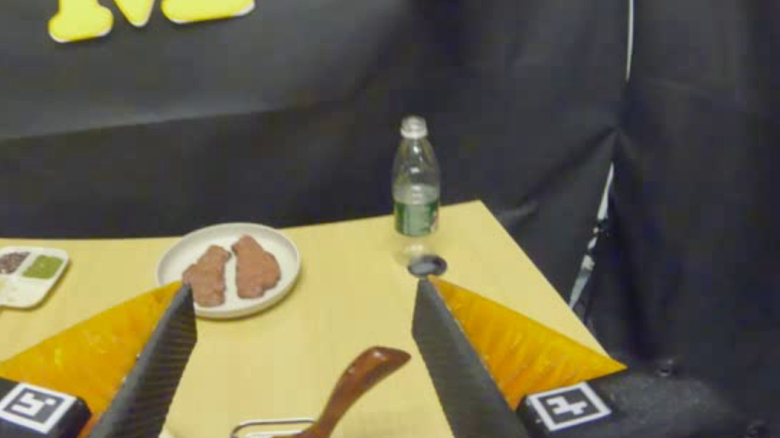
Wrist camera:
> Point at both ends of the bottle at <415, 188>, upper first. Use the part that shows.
<415, 115> and <413, 261>
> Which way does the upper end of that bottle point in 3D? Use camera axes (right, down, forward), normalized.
[0.00, -0.94, -0.34]
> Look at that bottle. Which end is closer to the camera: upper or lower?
the upper end
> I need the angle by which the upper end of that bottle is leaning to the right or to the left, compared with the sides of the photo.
to the right by 1 degree
